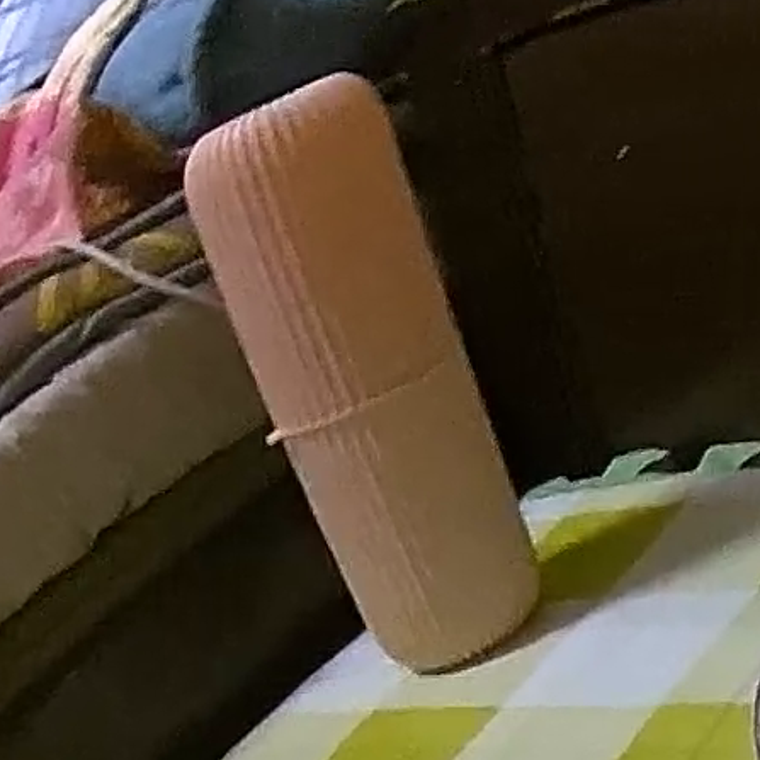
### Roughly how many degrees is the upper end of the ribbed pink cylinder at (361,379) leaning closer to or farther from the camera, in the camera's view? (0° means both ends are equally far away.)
12 degrees closer to the camera

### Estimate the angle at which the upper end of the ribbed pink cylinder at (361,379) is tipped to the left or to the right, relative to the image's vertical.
22 degrees to the left

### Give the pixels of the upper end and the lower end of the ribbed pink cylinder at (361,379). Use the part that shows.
(260,106) and (479,654)

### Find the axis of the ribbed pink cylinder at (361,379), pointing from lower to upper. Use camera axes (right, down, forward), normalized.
(-0.40, -0.89, -0.20)

